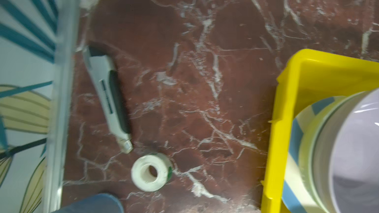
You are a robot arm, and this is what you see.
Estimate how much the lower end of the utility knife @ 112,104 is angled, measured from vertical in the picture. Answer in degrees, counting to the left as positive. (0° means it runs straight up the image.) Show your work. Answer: Ends: lower 127,153; upper 95,45
Result: -16
